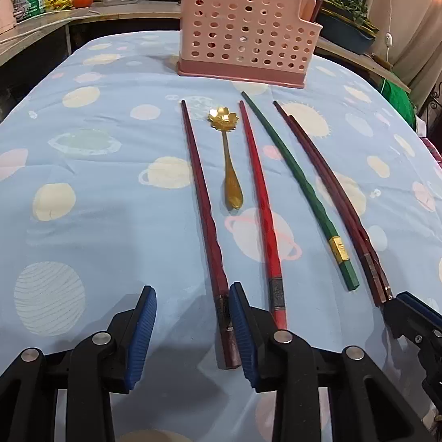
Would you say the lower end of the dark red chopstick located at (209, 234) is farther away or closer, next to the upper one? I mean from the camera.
Closer.

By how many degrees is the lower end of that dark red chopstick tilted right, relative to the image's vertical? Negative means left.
10

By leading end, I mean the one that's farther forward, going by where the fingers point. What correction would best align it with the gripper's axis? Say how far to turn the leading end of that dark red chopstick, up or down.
Turn it down by 43 deg.

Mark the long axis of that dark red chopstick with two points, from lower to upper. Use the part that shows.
(232, 368) and (183, 100)

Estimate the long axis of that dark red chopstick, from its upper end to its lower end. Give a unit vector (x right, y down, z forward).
x=0.18, y=0.83, z=-0.52

